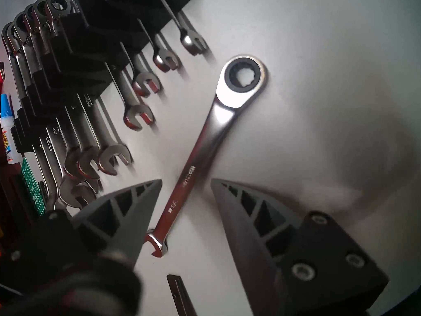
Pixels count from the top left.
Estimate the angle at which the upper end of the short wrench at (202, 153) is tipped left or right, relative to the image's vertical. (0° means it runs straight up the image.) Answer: right by 28°
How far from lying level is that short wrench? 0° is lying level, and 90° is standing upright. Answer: 1°
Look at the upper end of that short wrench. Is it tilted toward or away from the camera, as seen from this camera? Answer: toward the camera
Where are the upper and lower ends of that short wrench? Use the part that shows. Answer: (253, 57) and (148, 252)
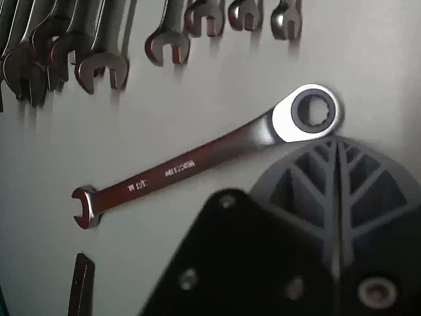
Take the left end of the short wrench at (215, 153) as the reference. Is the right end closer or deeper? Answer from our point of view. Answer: closer
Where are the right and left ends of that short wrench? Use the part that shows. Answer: (338, 98) and (72, 212)
